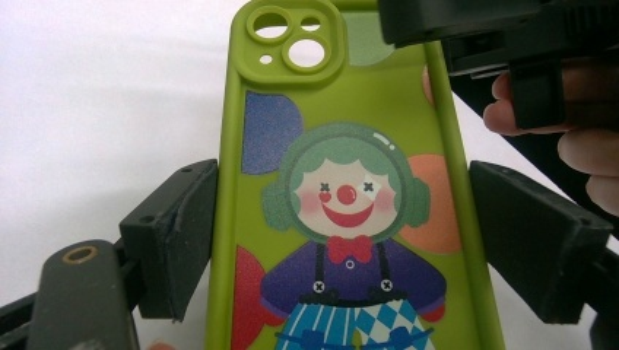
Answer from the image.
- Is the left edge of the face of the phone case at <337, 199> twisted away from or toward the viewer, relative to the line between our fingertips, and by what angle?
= 0 degrees
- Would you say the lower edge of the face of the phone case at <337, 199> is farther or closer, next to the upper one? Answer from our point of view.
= Closer
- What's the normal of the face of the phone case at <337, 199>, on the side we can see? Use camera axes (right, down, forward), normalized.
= x=0.00, y=-0.30, z=-0.95
